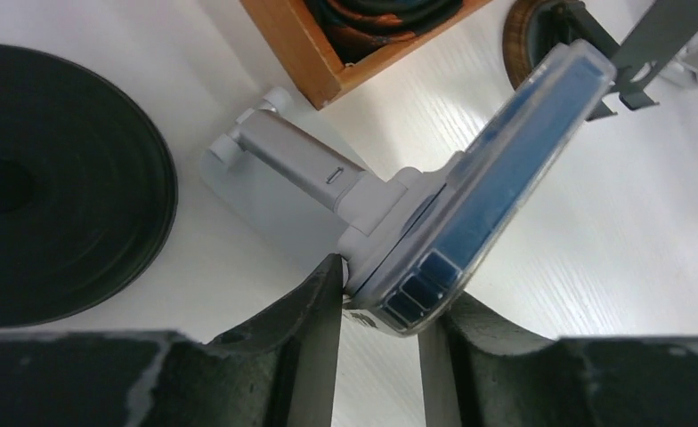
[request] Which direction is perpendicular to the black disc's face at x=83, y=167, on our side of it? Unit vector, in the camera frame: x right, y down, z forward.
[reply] [0.42, -0.06, -0.90]
